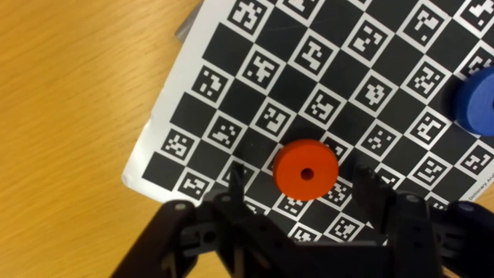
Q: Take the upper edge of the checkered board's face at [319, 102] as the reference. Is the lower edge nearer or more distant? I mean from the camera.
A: More distant
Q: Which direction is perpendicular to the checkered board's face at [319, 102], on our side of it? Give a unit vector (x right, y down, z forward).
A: (0.00, 0.34, -0.94)
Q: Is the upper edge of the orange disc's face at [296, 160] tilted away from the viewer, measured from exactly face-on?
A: Nope
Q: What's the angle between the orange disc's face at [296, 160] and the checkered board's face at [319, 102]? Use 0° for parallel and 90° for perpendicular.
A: 5°
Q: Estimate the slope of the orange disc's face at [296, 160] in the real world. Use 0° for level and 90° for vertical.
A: 5°
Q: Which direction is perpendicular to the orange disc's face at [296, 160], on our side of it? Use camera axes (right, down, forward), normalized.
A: (-0.07, 0.30, -0.95)
